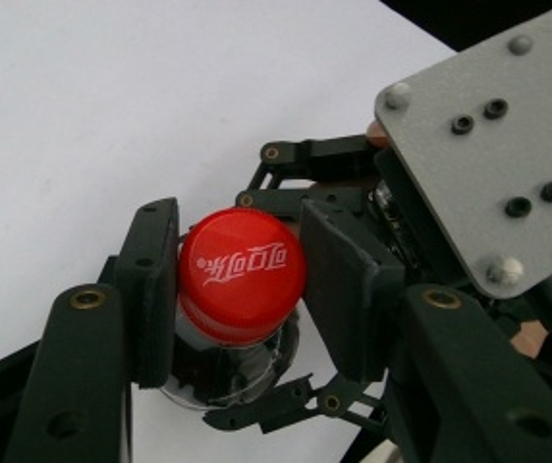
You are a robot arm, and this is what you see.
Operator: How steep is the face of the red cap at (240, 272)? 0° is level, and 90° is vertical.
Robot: 4°
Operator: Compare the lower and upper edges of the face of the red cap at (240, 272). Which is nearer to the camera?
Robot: lower
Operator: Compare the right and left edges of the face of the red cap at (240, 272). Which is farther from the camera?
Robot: right
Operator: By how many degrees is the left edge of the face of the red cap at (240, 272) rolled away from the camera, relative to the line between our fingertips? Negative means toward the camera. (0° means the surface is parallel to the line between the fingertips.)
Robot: -4
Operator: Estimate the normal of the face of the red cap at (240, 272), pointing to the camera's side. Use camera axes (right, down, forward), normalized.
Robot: x=0.21, y=-0.34, z=-0.92
